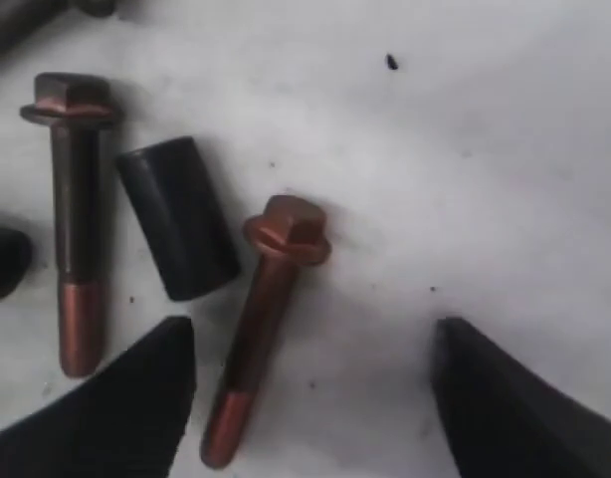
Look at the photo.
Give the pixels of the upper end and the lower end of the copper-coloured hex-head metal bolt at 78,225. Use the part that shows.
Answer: 72,73 and 82,376
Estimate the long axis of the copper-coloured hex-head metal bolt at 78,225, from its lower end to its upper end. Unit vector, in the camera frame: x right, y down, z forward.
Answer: [0.10, -0.94, -0.34]
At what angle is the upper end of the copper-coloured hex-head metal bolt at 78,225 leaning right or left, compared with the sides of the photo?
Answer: left by 2°
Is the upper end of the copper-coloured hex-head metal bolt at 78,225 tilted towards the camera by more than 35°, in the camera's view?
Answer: no
